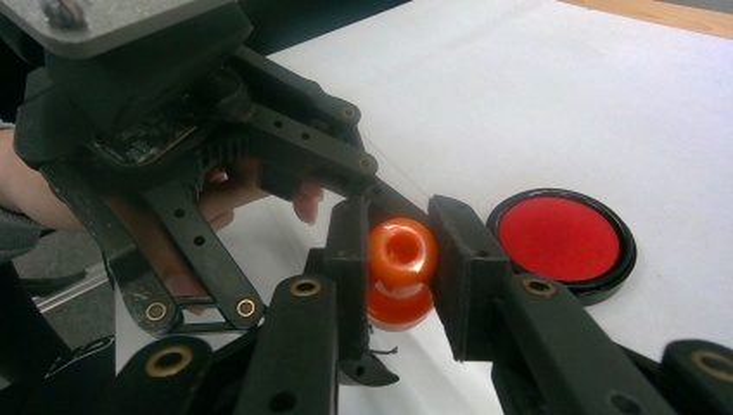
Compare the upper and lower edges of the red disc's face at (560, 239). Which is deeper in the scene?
Upper

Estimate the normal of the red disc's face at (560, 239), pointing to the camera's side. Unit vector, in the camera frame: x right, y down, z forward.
[-0.18, -0.70, -0.69]

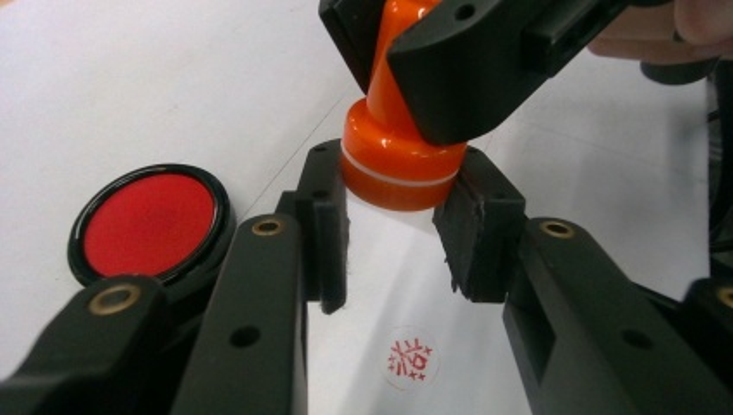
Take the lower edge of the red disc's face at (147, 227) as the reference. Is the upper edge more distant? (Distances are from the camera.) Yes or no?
Yes

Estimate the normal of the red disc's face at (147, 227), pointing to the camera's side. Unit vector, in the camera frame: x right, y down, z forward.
[0.00, -0.57, -0.82]

